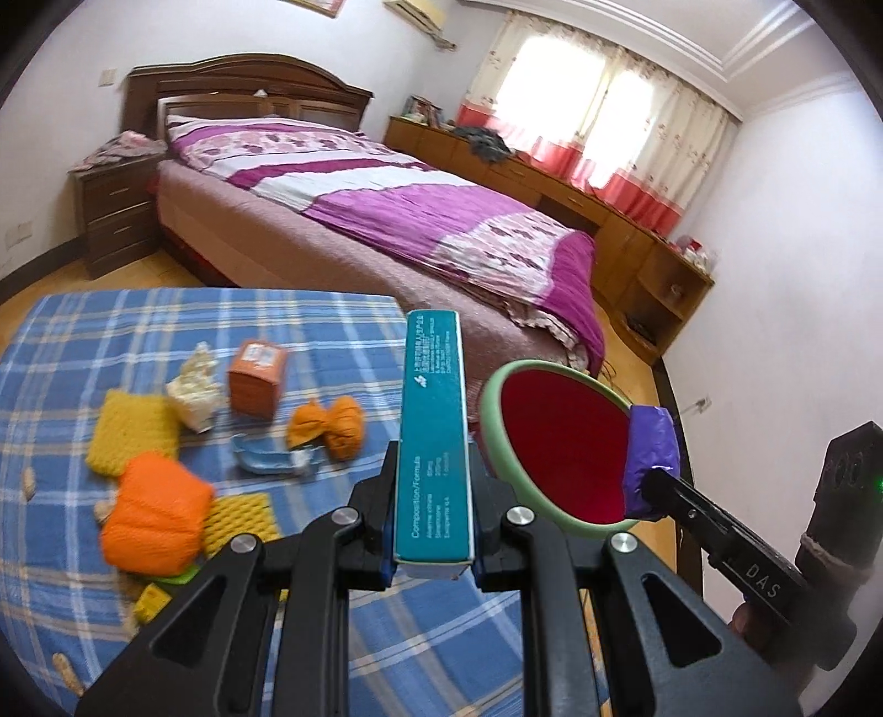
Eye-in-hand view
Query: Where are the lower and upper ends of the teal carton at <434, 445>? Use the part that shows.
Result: <433, 578> and <435, 310>
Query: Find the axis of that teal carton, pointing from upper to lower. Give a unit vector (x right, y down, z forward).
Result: (0.01, 0.75, -0.67)
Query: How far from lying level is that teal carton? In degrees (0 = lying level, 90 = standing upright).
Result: 10 deg
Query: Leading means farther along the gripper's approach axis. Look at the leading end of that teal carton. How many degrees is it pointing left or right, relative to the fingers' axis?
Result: 0 deg
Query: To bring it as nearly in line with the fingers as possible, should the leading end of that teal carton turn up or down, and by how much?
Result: turn it down by 34 deg
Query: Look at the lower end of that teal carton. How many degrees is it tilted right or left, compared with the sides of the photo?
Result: 0 deg
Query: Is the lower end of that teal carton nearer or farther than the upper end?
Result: nearer
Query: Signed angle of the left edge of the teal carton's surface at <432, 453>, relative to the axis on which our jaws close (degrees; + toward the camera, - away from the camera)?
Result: -3
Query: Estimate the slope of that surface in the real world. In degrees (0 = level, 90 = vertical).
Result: 25 deg
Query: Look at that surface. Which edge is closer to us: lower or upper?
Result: the lower edge
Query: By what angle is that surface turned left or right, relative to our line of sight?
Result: left by 3 deg
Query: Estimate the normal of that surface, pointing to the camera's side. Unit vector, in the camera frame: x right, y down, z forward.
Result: (-0.03, -0.67, -0.75)
